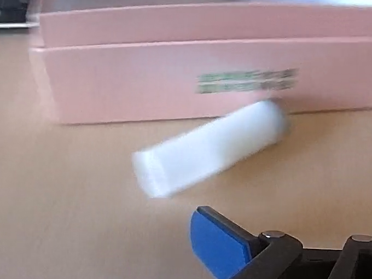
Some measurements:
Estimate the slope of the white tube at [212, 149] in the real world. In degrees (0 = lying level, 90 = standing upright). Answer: 1 degree
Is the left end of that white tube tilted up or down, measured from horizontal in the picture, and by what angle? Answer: Down by 25 degrees
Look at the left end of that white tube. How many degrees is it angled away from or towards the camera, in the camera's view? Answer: Towards by 25 degrees
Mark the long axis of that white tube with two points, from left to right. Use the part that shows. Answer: [138, 183] and [284, 114]
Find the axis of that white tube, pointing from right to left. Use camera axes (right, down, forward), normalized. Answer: (-0.86, 0.38, -0.36)
